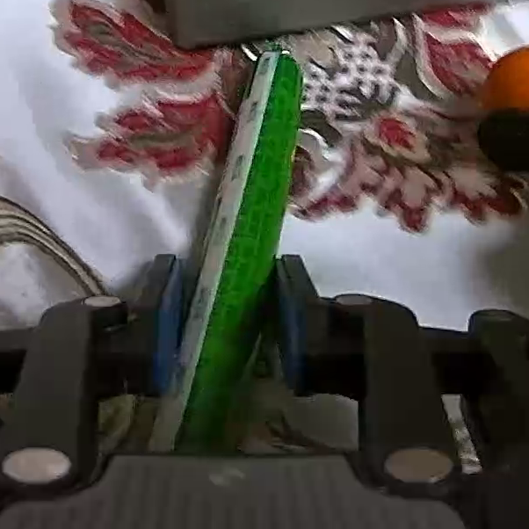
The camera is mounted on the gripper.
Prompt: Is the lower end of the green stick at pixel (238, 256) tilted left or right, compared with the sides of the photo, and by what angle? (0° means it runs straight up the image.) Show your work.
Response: Ends: lower (193, 459); upper (282, 51)
Result: left by 12 degrees

